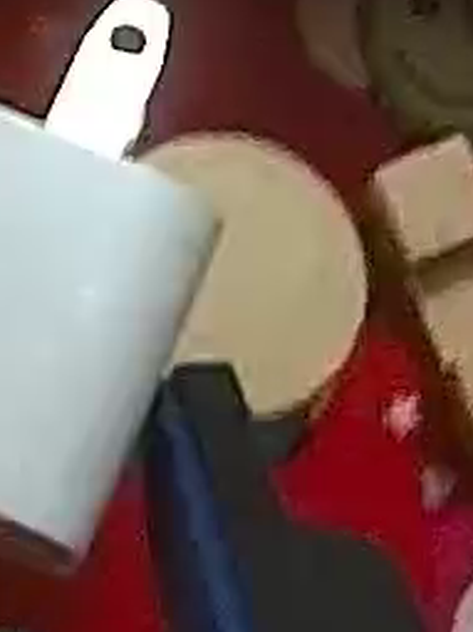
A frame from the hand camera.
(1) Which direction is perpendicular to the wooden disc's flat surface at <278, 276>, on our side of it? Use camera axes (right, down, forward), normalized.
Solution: x=0.30, y=-0.23, z=-0.93
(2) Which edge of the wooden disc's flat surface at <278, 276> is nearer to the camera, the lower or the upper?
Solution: The lower edge.
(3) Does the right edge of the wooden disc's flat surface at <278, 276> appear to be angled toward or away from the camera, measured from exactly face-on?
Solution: Away from the camera.
